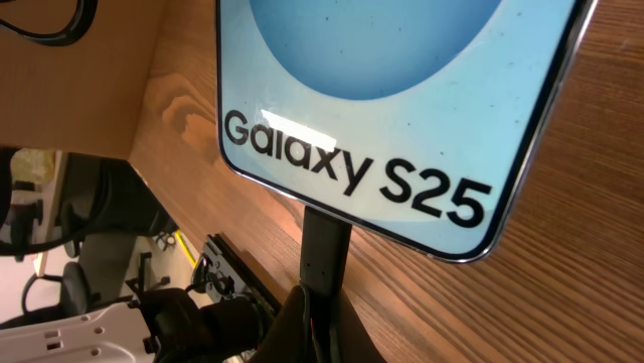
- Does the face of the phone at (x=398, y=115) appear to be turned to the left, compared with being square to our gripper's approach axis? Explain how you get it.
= Normal (right, down, forward): [-0.53, 0.26, -0.81]
Fingers: [0.00, -0.42, 0.91]
Result: Yes
